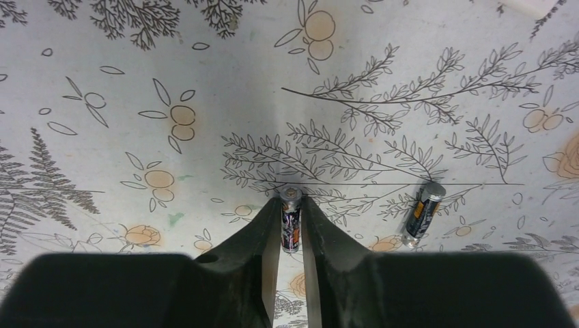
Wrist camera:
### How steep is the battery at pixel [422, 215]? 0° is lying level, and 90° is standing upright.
1°.

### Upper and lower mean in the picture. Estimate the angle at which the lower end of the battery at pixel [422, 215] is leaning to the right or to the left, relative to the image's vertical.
27° left.

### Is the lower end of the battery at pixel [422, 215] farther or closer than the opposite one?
Farther.

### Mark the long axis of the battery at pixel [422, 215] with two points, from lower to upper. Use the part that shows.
[407, 246] and [438, 183]

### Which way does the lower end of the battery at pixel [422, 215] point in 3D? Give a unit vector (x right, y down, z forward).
(-0.04, 0.77, 0.63)

